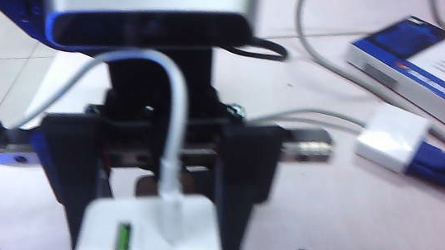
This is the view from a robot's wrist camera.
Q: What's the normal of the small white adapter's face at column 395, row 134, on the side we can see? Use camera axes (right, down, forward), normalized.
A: [-0.06, -0.69, -0.72]
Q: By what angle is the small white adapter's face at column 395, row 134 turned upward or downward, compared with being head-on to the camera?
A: upward by 44 deg
